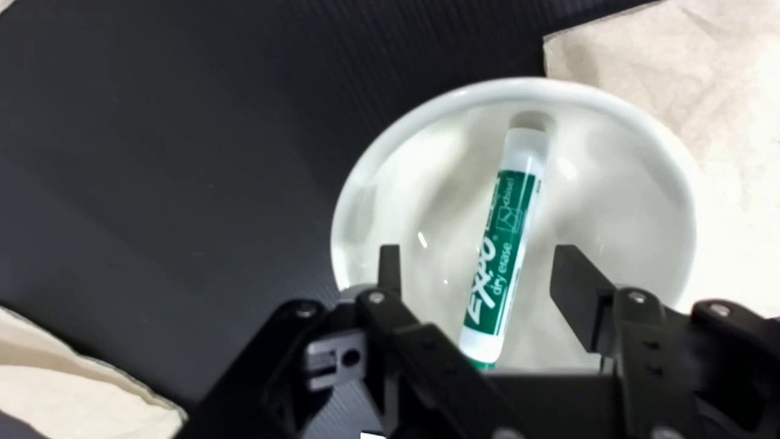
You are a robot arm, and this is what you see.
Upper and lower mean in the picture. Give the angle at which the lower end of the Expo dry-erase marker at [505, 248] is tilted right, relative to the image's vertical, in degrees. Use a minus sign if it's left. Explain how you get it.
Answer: Ends: lower [476, 368]; upper [534, 127]
Result: -14
